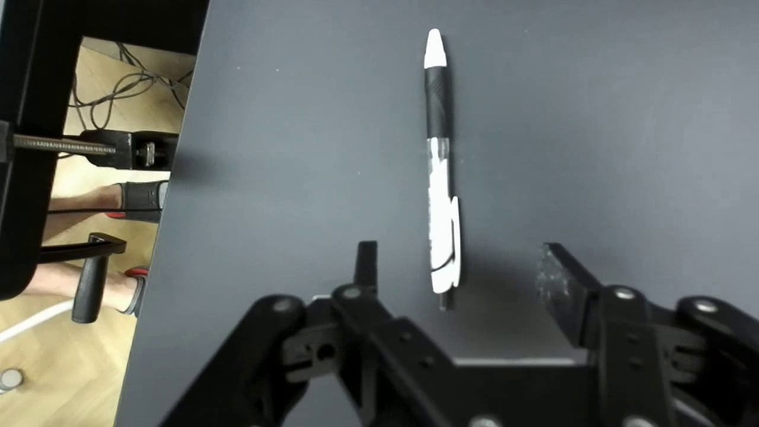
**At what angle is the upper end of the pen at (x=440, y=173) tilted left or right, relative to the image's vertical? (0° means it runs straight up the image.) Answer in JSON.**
{"direction": "left", "degrees": 3}

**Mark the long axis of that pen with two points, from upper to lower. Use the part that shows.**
(x=433, y=29) and (x=446, y=310)

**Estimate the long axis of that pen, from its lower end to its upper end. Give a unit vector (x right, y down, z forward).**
[-0.05, -1.00, -0.02]

